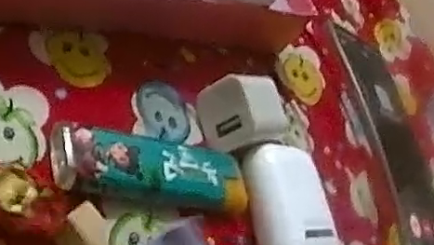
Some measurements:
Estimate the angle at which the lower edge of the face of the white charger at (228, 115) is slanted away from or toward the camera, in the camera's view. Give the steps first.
Normal (right, down, forward): [-0.55, 0.04, -0.84]
Result: away by 2 degrees
